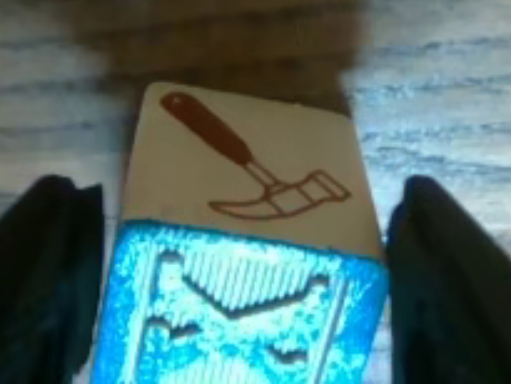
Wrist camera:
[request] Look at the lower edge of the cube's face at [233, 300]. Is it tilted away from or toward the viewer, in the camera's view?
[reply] Away
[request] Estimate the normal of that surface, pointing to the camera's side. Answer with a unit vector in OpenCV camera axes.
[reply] (0.08, 0.38, -0.92)
